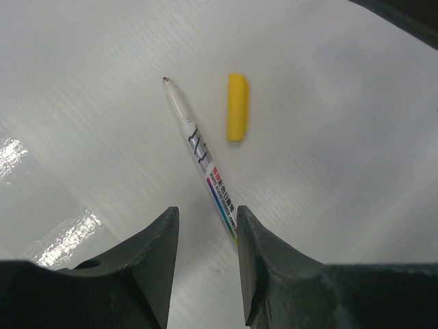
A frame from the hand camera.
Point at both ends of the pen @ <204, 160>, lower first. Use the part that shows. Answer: <241, 241> and <166, 76>
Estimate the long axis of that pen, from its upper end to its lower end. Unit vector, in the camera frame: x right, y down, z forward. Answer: (0.41, 0.91, 0.06)
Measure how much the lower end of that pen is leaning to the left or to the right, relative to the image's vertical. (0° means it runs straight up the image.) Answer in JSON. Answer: {"direction": "right", "degrees": 24}
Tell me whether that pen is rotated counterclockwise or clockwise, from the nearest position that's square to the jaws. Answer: CCW
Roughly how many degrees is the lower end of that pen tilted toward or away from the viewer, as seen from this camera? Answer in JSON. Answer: {"direction": "away", "degrees": 2}
